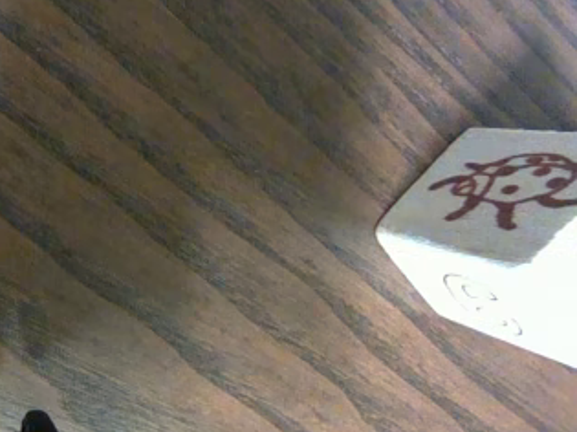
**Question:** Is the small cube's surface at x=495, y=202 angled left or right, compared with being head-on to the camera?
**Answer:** Left

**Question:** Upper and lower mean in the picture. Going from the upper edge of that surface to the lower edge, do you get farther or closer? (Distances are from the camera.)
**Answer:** Closer

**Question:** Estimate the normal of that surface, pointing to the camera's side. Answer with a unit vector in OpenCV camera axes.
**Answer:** (-0.52, -0.63, -0.58)

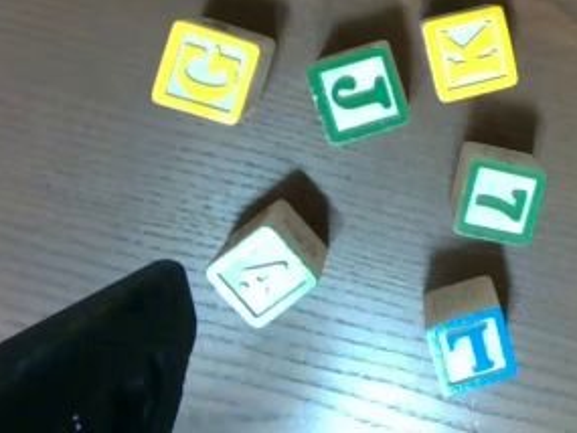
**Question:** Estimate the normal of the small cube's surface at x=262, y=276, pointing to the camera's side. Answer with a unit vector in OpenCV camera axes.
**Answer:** (-0.15, 0.32, -0.93)

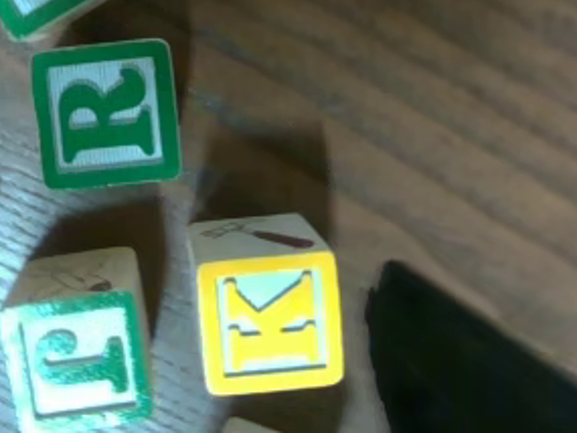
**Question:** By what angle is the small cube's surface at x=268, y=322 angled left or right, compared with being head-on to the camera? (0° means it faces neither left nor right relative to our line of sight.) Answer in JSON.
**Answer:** {"direction": "right", "degrees": 11}

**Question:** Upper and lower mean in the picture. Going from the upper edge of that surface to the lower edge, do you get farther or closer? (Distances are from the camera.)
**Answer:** Farther

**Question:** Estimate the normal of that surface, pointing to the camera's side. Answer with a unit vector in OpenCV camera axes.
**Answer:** (0.21, 0.25, -0.94)

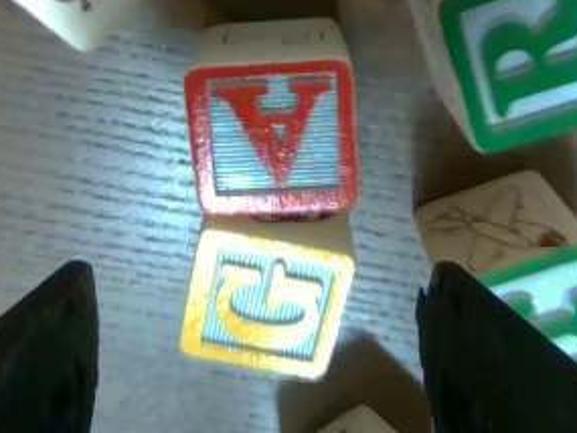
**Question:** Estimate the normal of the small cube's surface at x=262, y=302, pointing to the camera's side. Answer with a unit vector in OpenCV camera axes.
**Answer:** (0.01, 0.48, -0.88)

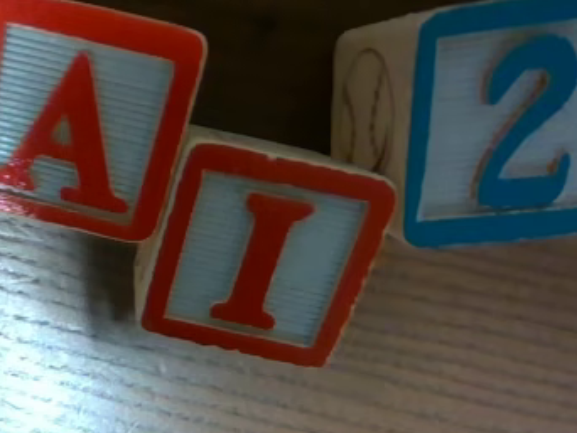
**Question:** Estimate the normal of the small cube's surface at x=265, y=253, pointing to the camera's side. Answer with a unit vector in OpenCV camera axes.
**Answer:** (0.25, 0.23, -0.94)

